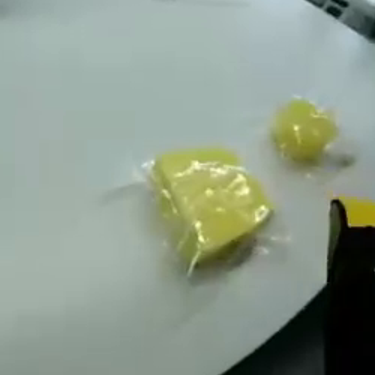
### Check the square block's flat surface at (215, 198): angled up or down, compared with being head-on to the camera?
Up.

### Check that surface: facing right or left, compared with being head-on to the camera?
Right.

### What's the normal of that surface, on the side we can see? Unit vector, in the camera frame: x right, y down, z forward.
[0.32, -0.53, -0.79]

